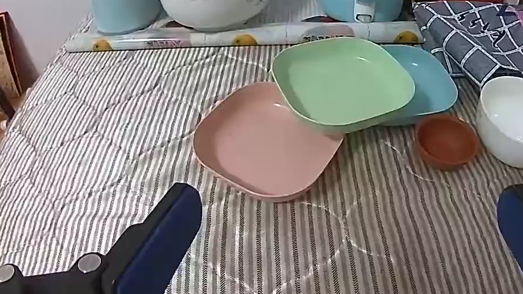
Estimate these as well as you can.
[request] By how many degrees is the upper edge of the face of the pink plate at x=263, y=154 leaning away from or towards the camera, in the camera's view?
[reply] 37° away
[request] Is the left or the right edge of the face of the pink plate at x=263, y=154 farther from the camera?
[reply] Left
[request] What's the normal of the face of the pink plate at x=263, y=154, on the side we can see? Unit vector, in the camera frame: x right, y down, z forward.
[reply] x=-0.12, y=-0.61, z=-0.78
